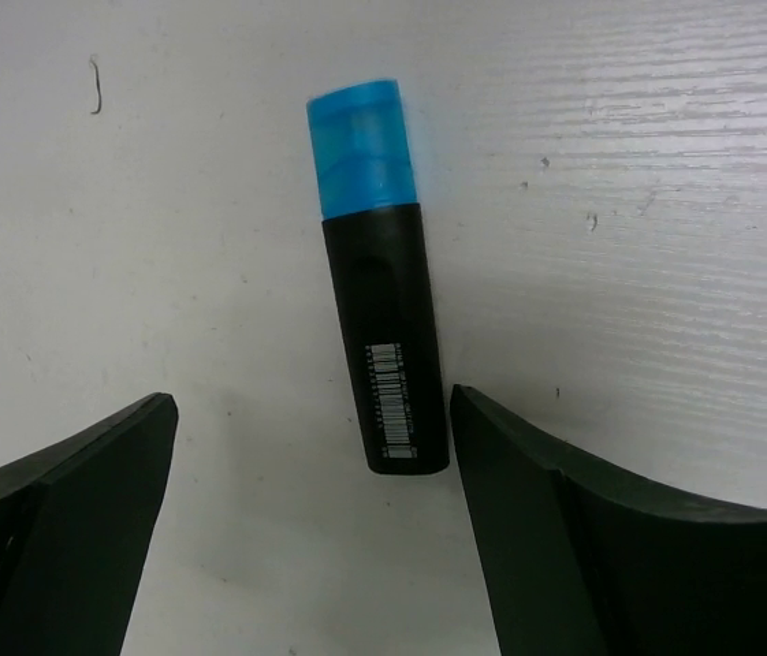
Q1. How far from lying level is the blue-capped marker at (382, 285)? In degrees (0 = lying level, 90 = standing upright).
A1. 3°

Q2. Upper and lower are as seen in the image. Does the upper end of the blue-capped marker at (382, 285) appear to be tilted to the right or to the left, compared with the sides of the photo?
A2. Left

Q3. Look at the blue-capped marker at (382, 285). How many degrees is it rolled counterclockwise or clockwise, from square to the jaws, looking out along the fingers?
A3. CCW by 13°

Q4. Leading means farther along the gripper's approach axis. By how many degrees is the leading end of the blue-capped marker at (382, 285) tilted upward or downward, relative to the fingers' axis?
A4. Up by 47°

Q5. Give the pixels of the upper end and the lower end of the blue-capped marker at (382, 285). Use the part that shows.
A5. (348, 86) and (414, 475)

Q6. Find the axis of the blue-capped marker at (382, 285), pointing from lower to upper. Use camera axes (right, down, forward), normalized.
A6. (-0.17, -0.98, -0.13)

